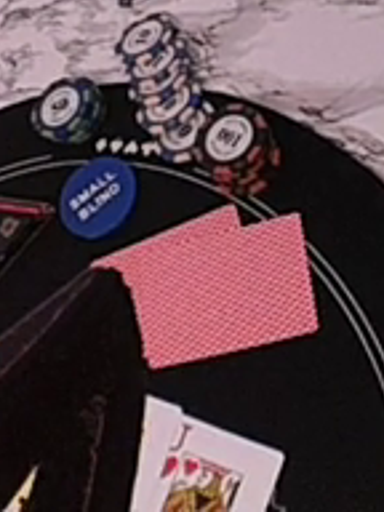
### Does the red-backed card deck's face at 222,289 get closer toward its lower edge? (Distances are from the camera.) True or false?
true

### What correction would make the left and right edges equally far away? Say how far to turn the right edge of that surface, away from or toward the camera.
turn it 28° away from the camera

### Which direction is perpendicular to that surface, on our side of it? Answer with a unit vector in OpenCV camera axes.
(-0.46, -0.39, -0.80)

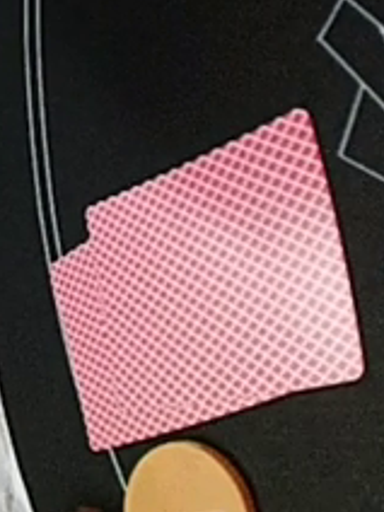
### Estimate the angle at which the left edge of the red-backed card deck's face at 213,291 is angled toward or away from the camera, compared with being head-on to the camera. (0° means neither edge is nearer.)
42° away

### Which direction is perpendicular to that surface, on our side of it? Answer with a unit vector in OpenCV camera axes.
(-0.69, 0.13, -0.72)

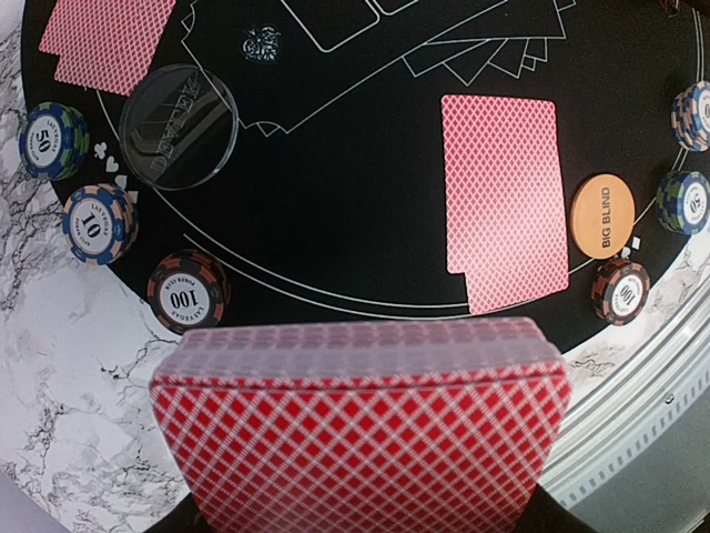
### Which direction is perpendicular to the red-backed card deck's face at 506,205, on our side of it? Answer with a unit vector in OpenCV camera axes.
(0.05, 0.26, -0.96)

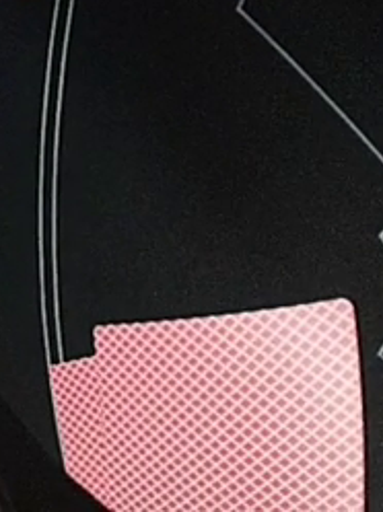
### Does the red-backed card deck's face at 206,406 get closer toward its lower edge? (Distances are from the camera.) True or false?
false

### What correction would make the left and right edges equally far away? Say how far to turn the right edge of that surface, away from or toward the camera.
turn it 38° away from the camera

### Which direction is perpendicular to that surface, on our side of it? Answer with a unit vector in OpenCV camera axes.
(-0.61, 0.15, -0.78)

